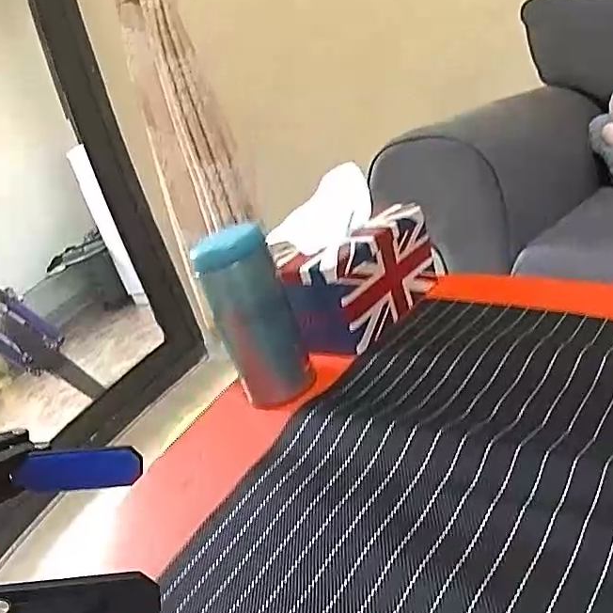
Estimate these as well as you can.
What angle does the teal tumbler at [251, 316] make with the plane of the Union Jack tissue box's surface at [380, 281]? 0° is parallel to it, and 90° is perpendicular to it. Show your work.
Ends: upper [217, 231]; lower [287, 402]
Axis, lower to upper (right, down, forward): x=-0.32, y=-0.88, z=-0.36
Other normal: x=0.73, y=0.02, z=-0.68
Result: 0 degrees

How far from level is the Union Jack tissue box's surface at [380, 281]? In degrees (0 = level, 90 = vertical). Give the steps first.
Normal (right, down, forward): x=0.73, y=0.02, z=-0.68
Up: x=-0.32, y=-0.87, z=-0.37
Result: 90 degrees

